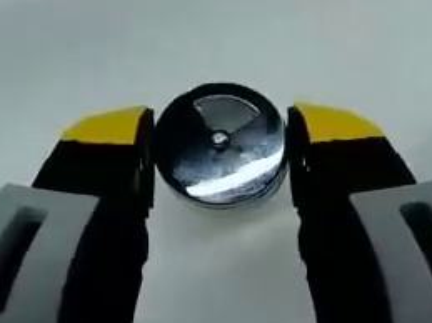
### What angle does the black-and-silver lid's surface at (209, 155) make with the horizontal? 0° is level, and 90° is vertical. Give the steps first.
Normal (right, down, forward): x=-0.01, y=-0.47, z=-0.88
Up: x=-0.08, y=-0.20, z=-0.98
Result: 17 degrees.

